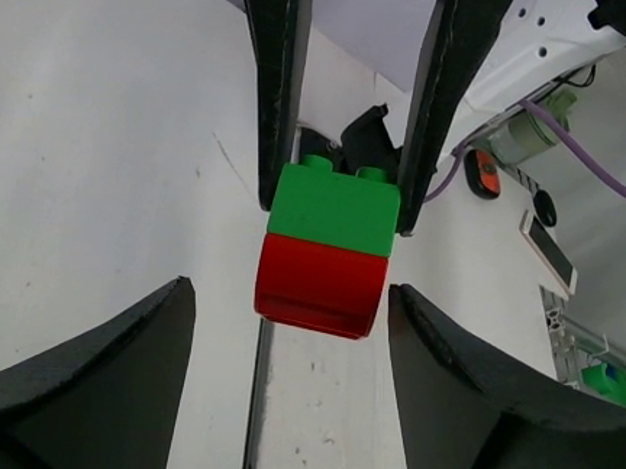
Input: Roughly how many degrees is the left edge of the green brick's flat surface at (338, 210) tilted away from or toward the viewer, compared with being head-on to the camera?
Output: toward by 3 degrees
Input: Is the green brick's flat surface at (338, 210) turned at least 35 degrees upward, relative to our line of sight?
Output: no
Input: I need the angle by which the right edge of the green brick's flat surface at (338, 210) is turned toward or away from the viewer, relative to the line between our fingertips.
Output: away by 1 degree
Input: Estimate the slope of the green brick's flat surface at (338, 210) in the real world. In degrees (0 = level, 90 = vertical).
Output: 43 degrees
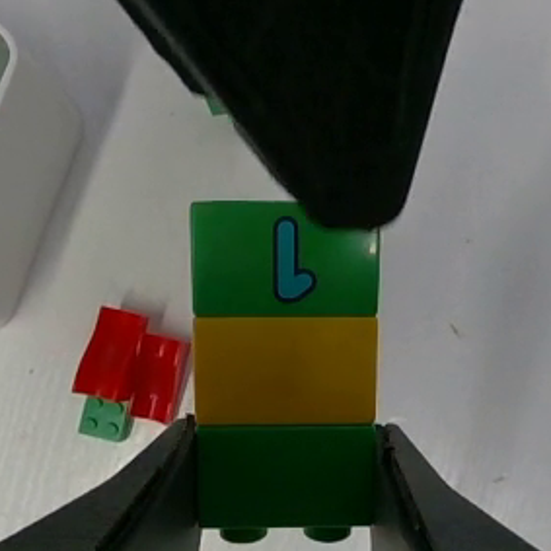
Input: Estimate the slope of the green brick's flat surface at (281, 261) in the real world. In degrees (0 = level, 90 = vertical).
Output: 12 degrees
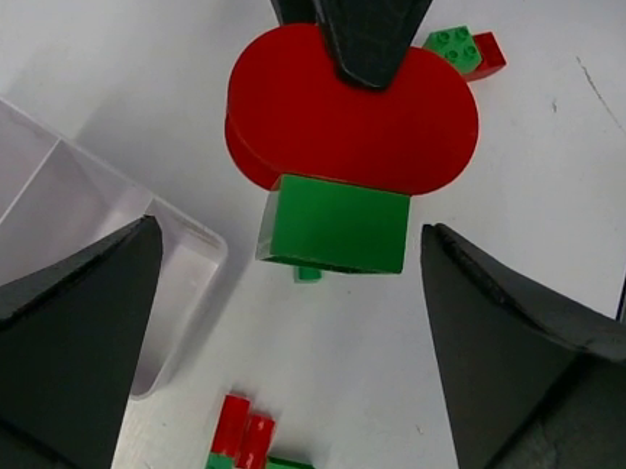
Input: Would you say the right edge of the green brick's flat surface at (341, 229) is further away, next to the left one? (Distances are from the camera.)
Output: yes
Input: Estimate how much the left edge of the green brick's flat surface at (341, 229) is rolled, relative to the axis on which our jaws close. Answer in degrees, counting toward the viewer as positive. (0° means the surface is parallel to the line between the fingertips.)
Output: 8
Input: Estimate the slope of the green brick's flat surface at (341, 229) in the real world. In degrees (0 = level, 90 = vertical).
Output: 16 degrees
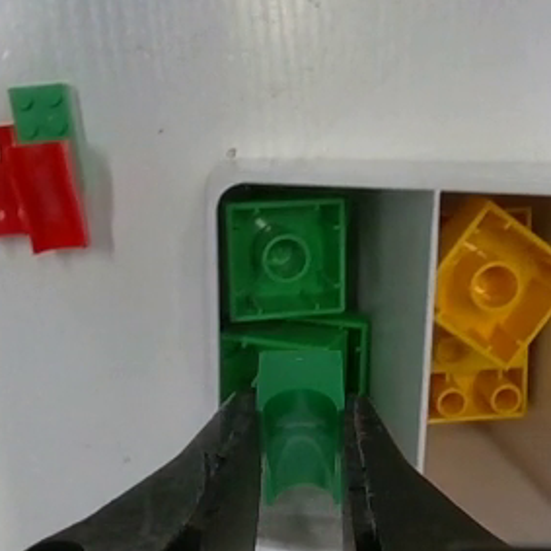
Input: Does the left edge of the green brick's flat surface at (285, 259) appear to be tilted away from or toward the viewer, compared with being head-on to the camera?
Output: toward
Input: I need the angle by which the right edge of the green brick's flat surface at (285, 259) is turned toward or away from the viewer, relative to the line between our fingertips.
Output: away by 13 degrees
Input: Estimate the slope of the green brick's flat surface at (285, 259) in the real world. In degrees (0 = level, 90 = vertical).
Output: 5 degrees
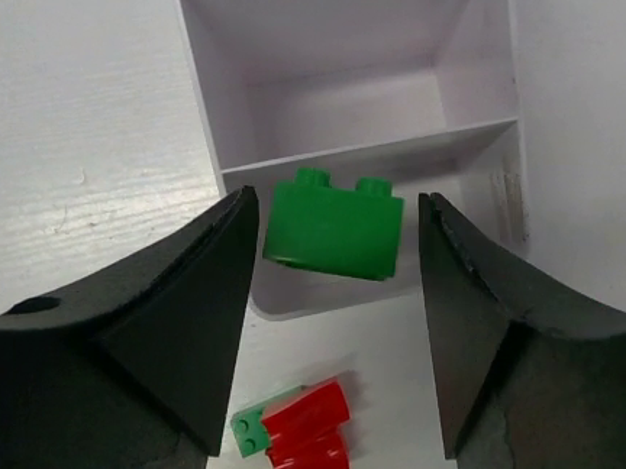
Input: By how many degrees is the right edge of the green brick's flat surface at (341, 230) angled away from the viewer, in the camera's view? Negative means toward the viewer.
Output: -8
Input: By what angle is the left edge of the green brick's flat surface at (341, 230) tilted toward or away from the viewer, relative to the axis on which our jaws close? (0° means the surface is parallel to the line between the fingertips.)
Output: away by 6 degrees
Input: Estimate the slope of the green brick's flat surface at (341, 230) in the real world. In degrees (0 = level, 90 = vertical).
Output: 8 degrees
